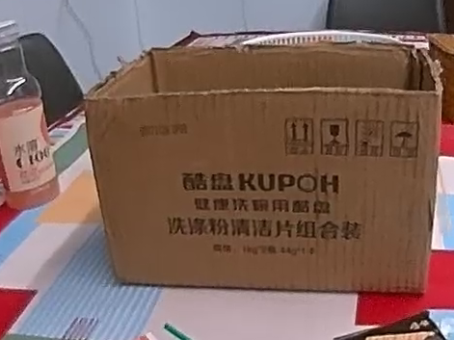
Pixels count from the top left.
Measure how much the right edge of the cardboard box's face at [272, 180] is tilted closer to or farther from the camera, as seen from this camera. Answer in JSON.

{"direction": "closer", "degrees": 10}

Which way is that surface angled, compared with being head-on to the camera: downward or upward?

down

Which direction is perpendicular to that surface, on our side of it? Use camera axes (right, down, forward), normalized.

(-0.21, 0.43, -0.88)

